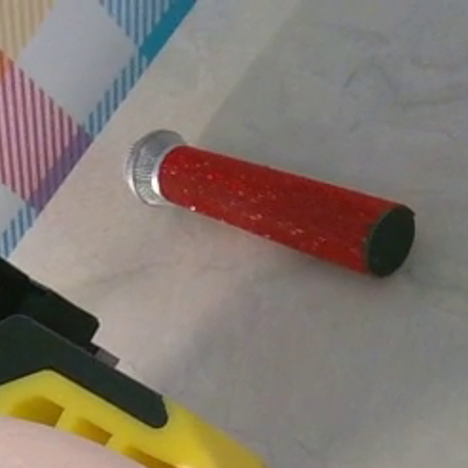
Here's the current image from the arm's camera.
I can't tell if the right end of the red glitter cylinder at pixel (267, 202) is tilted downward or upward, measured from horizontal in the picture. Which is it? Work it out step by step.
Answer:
Ends: right (409, 249); left (128, 156)
Result: down
